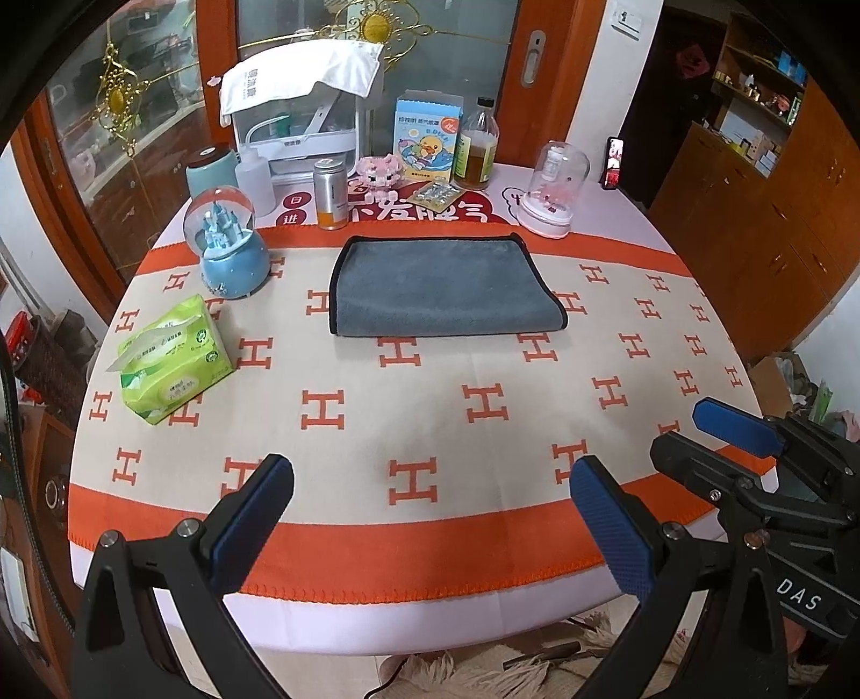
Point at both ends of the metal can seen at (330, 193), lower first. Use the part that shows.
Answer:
(332, 230) and (329, 157)
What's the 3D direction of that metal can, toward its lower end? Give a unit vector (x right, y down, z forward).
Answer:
x=-0.11, y=0.66, z=0.74
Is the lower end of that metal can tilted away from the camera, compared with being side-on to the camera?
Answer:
yes
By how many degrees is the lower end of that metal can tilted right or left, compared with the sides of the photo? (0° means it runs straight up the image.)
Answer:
2 deg right
